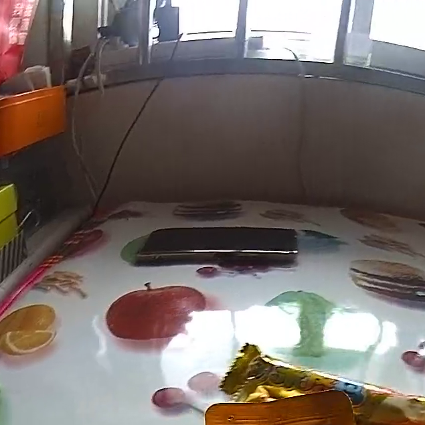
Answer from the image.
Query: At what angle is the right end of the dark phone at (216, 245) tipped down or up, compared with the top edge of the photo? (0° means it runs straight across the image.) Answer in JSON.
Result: {"direction": "none", "degrees": 0}
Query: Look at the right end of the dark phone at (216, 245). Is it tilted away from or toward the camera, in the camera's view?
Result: Toward
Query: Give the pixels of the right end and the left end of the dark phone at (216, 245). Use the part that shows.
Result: (297, 248) and (135, 247)
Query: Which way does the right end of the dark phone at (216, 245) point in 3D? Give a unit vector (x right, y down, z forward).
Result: x=0.99, y=0.02, z=-0.17
